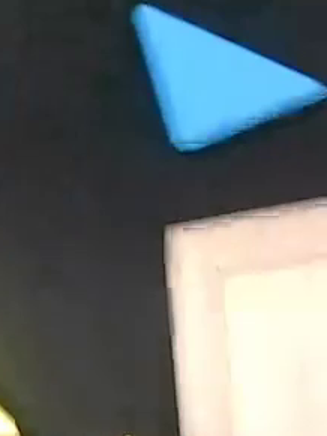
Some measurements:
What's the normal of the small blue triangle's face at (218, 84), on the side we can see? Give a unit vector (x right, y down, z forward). x=0.37, y=0.11, z=-0.92
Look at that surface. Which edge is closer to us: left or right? the left edge
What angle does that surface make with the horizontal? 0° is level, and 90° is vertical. 1°
